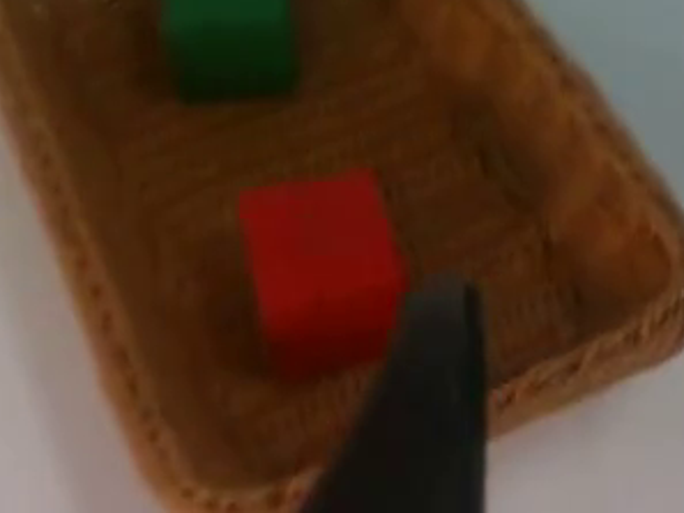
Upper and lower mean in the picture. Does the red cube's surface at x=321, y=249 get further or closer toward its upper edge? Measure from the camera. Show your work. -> Normal (right, down, forward): x=-0.05, y=-0.53, z=-0.85
Result: further
